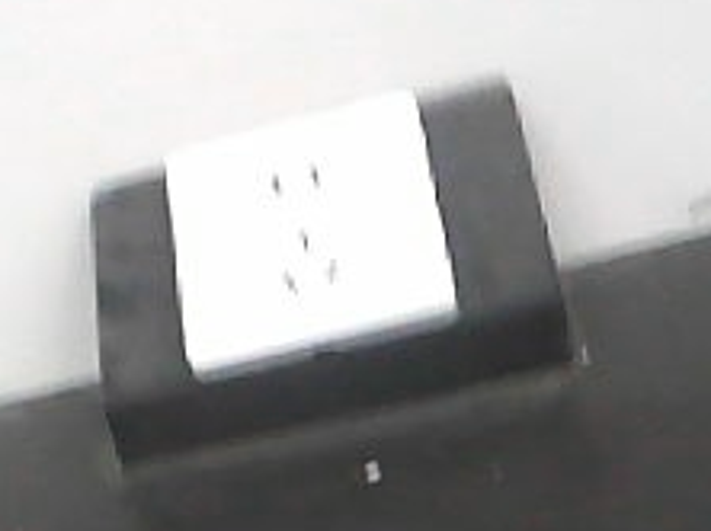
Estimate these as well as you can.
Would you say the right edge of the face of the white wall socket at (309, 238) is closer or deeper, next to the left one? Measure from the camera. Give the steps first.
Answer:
Normal (right, down, forward): (-0.20, -0.60, -0.77)
Result: Closer
